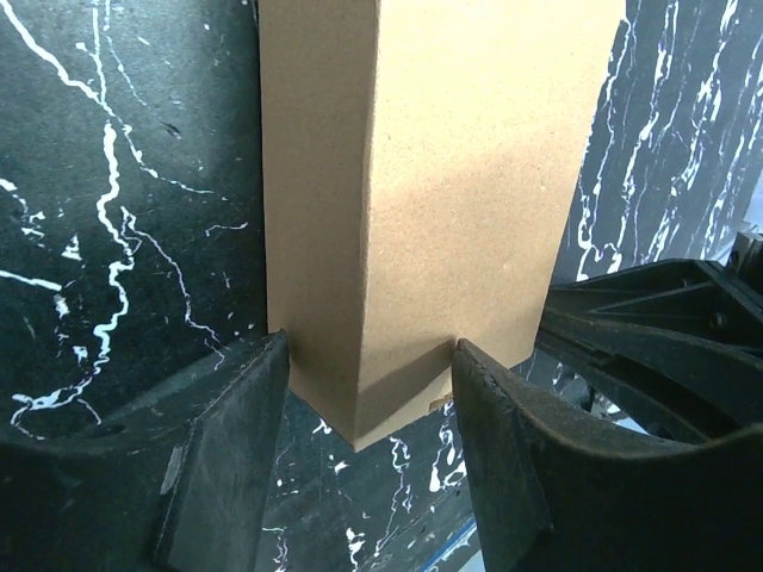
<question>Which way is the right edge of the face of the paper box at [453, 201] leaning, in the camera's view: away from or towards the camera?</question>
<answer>Away from the camera.</answer>
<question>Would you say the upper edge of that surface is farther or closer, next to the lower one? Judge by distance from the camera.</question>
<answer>Closer.</answer>
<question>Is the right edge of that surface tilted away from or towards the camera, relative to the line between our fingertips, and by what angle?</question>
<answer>39 deg away from the camera.</answer>
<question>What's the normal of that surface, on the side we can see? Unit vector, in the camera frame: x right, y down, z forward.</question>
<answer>x=0.64, y=0.37, z=-0.67</answer>
